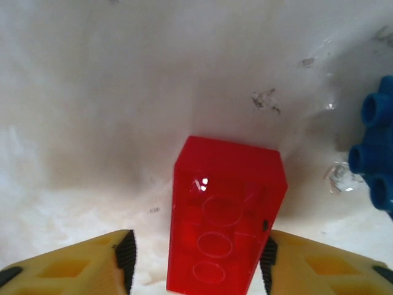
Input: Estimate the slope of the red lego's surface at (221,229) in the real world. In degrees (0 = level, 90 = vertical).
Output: 1°.
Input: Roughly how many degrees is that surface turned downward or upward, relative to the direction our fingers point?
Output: 3° down.
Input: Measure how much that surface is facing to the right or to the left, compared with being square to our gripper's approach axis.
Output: 11° left.
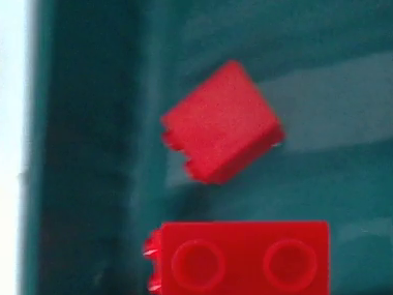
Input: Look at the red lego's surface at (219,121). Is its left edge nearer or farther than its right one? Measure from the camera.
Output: Farther.
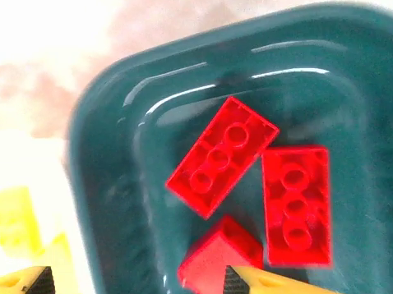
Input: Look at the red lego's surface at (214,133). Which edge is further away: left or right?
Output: Left.
